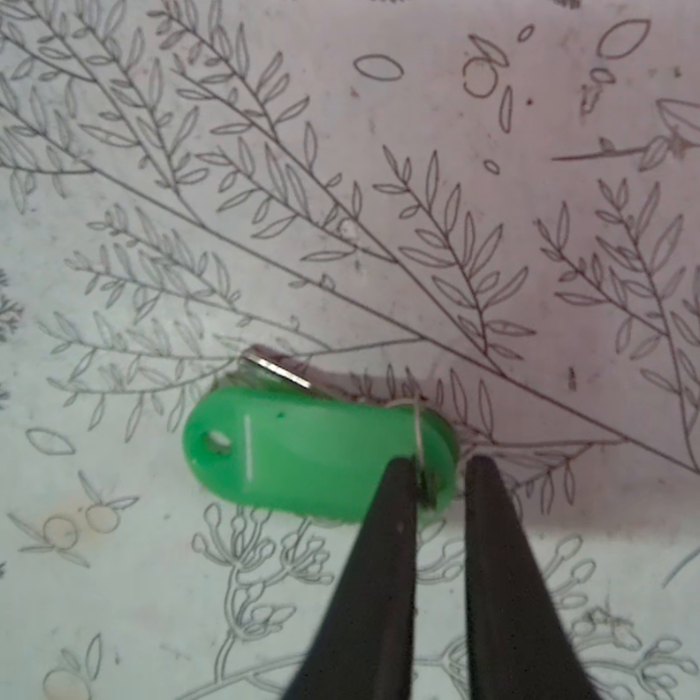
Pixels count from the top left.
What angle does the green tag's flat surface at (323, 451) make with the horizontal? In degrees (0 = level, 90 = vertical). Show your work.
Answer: Normal (right, down, forward): (-0.21, 0.43, -0.88)
Up: (-0.17, 0.44, -0.88)
Result: 2°.
